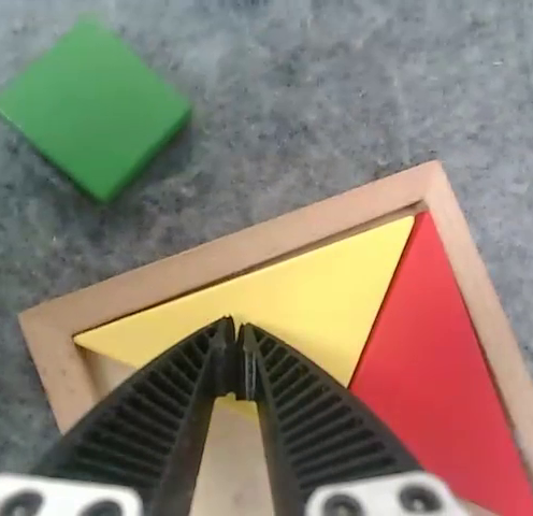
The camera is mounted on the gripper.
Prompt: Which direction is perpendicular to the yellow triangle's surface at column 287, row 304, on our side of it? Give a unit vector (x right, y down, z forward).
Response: (0.21, -0.10, -0.97)

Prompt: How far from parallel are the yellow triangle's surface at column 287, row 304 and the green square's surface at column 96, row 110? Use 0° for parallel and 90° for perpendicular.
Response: 1 deg

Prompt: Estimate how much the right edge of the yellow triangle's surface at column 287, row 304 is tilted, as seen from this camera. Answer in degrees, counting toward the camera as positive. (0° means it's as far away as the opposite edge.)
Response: -15

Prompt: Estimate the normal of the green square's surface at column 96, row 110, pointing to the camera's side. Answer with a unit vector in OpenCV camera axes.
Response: (0.20, -0.10, -0.97)

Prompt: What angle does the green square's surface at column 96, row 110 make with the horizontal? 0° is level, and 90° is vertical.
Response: 1 deg

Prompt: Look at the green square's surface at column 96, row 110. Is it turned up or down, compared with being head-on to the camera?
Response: Up

